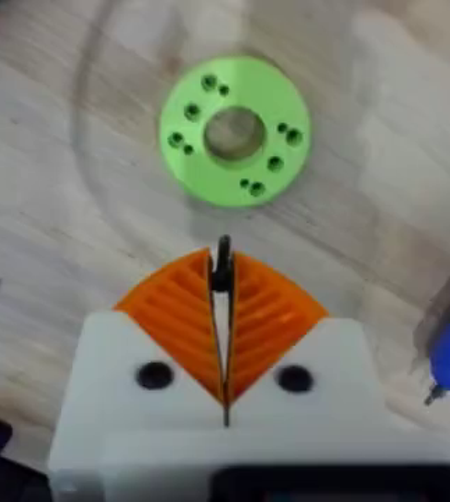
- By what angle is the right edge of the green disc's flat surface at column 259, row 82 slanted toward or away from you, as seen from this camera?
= away from me by 4 degrees
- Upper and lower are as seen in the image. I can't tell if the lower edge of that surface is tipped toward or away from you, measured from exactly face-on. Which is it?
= away from me
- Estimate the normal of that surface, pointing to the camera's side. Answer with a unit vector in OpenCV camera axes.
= (0.01, 0.47, -0.88)
